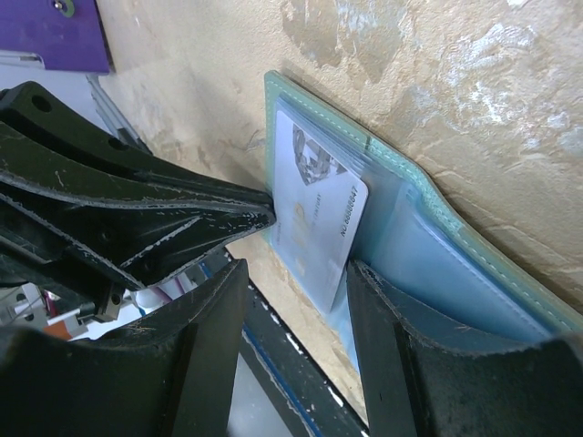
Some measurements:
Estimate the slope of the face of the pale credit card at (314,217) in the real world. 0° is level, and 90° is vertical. 4°
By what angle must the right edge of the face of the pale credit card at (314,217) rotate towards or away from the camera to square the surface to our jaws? turn it 53° away from the camera
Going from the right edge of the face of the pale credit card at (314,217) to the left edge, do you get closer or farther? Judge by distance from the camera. farther
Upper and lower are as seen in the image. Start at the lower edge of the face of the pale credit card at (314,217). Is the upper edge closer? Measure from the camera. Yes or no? yes
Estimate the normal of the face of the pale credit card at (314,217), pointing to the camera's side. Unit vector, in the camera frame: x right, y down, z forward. [-0.81, 0.37, -0.46]
